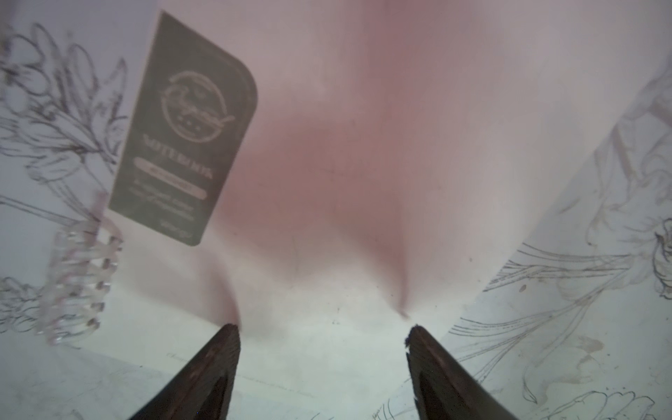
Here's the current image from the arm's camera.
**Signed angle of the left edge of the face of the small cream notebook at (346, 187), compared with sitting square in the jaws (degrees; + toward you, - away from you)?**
7

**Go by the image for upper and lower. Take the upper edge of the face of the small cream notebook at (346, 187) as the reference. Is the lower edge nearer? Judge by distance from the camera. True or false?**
False

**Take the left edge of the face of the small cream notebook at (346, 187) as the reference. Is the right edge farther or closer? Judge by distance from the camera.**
Farther

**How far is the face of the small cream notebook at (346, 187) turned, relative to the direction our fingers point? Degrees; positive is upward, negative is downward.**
5

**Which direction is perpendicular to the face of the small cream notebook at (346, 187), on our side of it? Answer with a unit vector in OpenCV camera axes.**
x=0.16, y=0.38, z=-0.91

